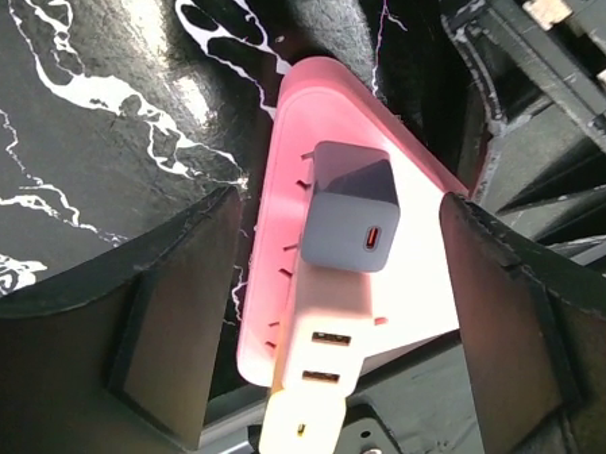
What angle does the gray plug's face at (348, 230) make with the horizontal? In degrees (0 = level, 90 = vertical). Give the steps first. Normal (right, down, forward): [-0.07, 0.48, -0.87]
Up: [0.13, 0.58, -0.80]
Result: 14°
